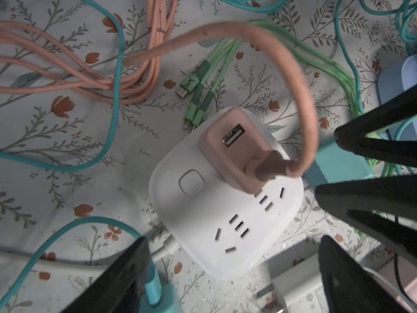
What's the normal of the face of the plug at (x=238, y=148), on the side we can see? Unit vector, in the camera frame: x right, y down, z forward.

x=0.09, y=-0.04, z=-0.99

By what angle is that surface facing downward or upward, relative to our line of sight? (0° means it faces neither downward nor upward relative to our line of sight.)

4 degrees up

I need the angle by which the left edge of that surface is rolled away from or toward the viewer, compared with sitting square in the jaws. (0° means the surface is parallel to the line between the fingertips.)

12 degrees toward

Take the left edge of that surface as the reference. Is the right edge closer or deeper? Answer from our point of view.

deeper

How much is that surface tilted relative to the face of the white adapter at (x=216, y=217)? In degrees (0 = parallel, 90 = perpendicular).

2 degrees

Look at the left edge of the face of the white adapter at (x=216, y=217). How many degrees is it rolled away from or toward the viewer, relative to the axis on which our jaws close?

13 degrees toward

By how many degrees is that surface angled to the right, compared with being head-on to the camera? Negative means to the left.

9

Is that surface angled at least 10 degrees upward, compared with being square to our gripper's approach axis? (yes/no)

yes

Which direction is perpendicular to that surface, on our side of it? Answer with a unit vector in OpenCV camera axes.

x=0.11, y=-0.02, z=-0.99

